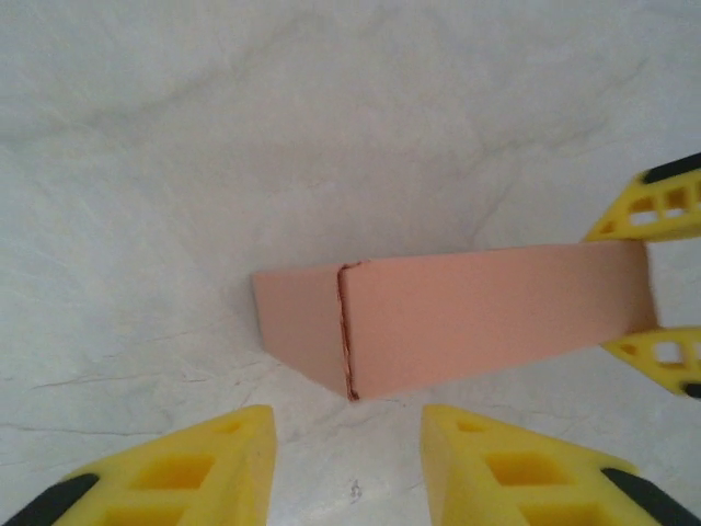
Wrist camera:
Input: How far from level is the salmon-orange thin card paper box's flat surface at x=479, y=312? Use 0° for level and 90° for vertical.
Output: 3 degrees
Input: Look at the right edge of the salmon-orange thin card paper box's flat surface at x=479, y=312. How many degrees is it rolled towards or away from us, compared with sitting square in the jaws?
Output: 27 degrees away
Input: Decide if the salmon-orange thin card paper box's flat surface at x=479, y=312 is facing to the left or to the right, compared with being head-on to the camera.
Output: right
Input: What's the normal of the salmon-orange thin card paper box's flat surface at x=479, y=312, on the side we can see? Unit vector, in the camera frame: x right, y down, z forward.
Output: (0.46, -0.06, -0.89)
